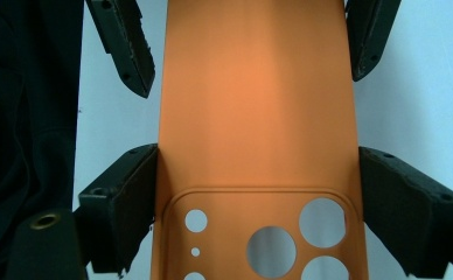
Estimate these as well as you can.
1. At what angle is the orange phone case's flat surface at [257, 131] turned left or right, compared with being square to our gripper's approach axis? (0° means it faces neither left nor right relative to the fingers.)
Left by 1 degree.
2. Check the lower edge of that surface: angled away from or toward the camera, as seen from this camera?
Toward.
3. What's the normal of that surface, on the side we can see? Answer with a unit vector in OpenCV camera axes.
(-0.03, -0.22, -0.97)
